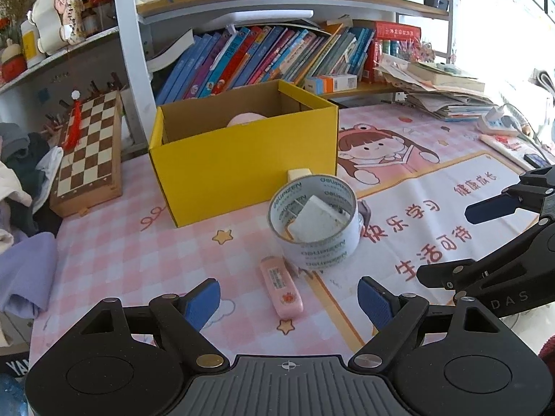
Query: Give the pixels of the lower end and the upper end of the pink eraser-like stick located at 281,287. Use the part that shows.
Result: 292,318 and 270,255
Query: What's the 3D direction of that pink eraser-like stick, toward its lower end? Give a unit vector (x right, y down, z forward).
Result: [0.25, 0.56, -0.79]
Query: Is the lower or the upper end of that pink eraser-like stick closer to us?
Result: lower
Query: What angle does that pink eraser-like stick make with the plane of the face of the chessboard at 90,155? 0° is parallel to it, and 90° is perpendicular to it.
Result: 28 degrees
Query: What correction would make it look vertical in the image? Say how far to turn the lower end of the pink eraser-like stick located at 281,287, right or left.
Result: turn it left by 20 degrees
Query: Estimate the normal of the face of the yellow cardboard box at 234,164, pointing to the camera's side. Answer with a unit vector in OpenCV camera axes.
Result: [0.34, 0.58, -0.74]
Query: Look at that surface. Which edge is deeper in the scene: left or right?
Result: right
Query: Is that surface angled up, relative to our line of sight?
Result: nope
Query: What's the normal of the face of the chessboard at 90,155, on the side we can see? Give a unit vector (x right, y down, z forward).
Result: [0.08, -0.46, -0.89]
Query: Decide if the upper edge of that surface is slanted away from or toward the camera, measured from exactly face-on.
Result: away
